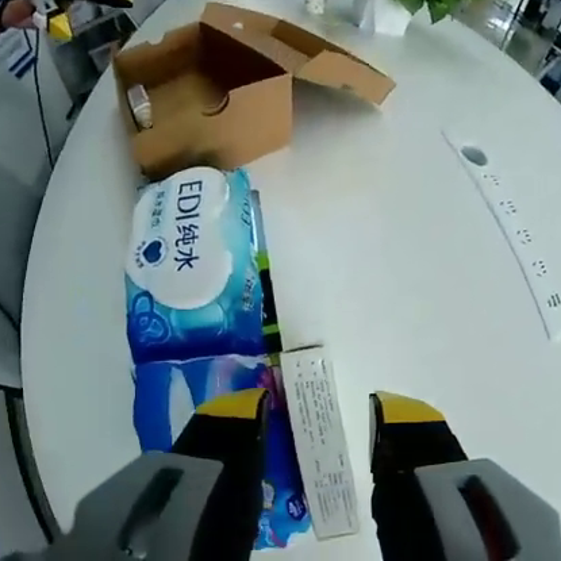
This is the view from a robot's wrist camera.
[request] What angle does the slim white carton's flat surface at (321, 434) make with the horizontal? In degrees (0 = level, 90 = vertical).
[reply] 6°
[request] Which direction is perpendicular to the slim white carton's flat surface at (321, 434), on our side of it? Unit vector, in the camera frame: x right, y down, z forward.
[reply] x=0.07, y=-0.36, z=-0.93
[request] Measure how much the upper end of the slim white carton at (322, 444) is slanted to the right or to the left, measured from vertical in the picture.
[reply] to the left by 13°
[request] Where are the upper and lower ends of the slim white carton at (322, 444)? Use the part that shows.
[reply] (301, 348) and (346, 535)
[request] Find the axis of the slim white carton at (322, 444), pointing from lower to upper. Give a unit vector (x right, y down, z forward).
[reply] x=-0.16, y=-0.92, z=0.35
